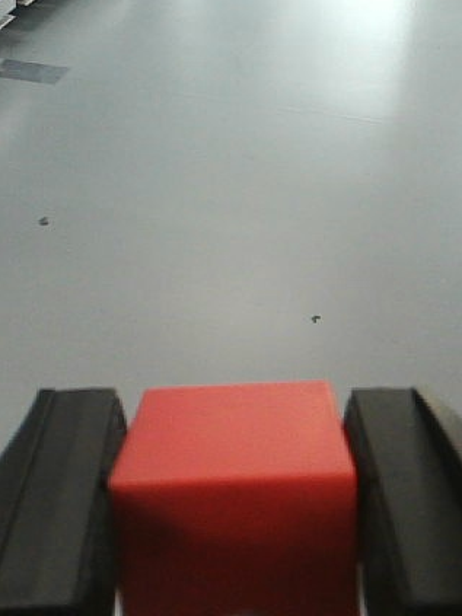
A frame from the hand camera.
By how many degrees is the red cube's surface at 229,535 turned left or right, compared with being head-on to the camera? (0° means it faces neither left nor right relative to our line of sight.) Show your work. Normal (right, down, forward): (-0.01, 0.36, -0.93)
Result: left by 1°
